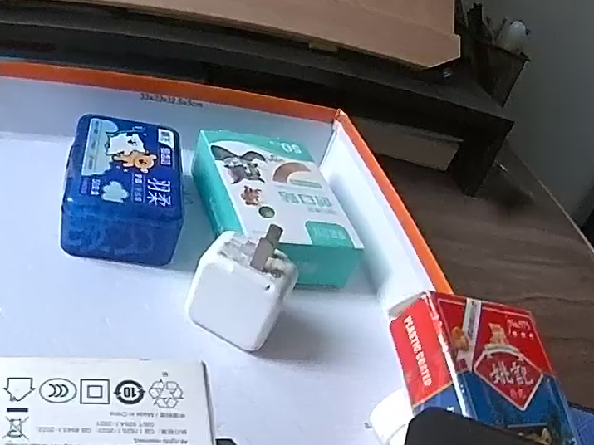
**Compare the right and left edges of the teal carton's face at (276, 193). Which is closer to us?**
Left

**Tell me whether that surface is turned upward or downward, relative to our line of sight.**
Up

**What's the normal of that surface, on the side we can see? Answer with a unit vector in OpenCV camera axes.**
x=0.35, y=-0.75, z=-0.55

